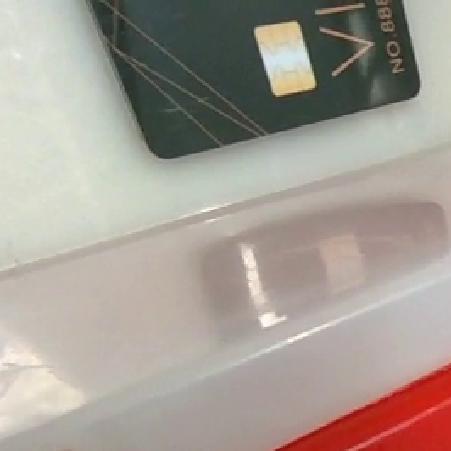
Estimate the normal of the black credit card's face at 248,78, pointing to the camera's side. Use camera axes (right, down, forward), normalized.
[0.33, 0.07, -0.94]
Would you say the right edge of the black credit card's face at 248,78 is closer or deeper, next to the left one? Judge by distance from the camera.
deeper
